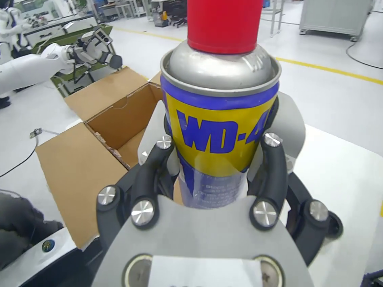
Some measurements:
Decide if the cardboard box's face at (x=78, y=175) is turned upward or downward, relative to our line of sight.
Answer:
Up
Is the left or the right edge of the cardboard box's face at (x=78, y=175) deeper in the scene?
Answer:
Left
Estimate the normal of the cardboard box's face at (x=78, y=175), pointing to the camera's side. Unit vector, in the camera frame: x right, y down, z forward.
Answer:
[-0.11, -0.65, -0.75]
